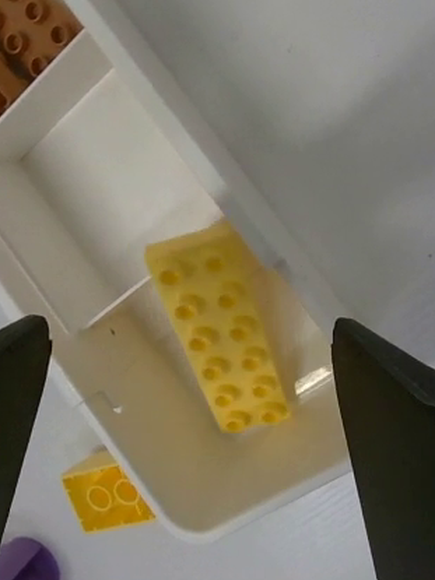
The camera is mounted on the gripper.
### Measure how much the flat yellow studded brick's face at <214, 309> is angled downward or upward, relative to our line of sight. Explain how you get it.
Normal (right, down, forward): (-0.02, 0.32, -0.95)
Result: 21 degrees down.

